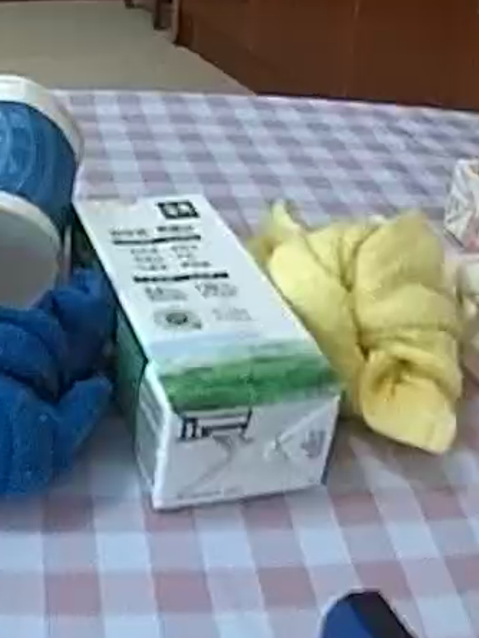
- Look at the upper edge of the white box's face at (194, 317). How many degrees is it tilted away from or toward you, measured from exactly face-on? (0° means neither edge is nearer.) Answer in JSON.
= {"direction": "away", "degrees": 59}
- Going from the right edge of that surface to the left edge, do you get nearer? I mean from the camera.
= Yes.
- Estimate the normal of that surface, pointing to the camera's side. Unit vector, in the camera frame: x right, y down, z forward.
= x=0.13, y=-0.85, z=-0.51
